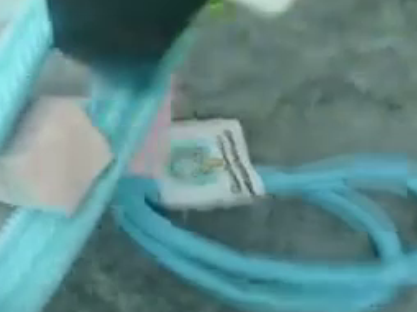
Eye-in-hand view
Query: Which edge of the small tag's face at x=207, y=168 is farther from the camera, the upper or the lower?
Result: Upper
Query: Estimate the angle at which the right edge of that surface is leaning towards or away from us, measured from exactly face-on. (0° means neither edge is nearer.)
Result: 5 degrees away
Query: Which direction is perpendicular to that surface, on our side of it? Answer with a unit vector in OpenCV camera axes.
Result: (0.06, -0.58, -0.81)
